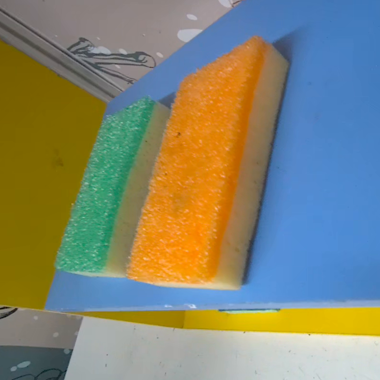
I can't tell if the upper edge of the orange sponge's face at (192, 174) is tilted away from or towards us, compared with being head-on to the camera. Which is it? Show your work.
Normal (right, down, forward): [-0.80, -0.39, -0.46]
Result: Away
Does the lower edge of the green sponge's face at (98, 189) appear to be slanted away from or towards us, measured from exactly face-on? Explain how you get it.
Normal (right, down, forward): [-0.80, -0.39, -0.45]
Result: Towards
